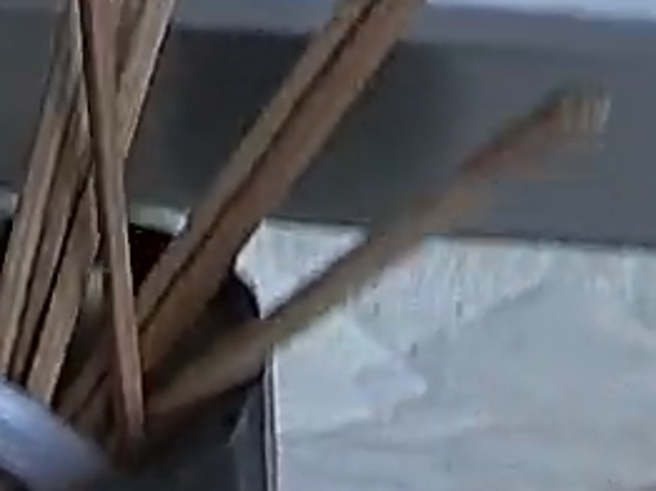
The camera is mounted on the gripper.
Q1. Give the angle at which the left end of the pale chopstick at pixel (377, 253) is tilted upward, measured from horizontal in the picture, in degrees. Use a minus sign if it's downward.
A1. -37

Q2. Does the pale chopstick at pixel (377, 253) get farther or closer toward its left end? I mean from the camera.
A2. farther

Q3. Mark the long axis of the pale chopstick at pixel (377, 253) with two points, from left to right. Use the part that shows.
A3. (155, 417) and (596, 86)

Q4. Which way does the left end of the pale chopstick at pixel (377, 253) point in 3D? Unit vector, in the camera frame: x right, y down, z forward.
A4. [-0.55, 0.43, 0.71]

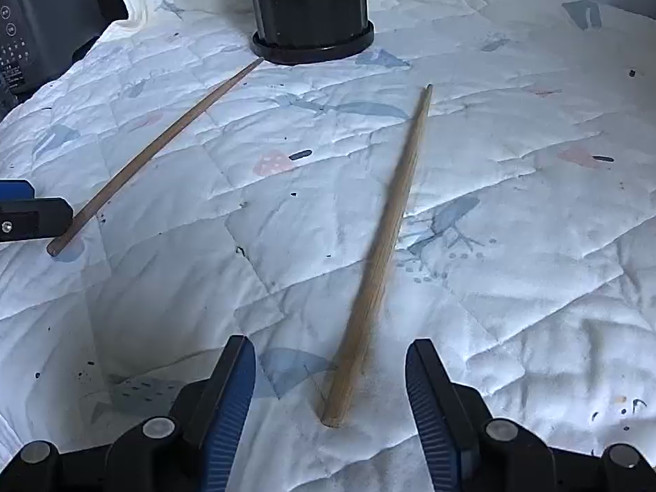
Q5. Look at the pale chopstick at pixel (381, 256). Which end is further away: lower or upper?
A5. the upper end

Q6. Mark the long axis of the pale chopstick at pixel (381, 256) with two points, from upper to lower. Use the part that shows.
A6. (427, 84) and (328, 426)

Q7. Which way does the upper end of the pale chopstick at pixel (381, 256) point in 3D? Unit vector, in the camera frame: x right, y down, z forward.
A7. [0.29, -0.71, 0.64]

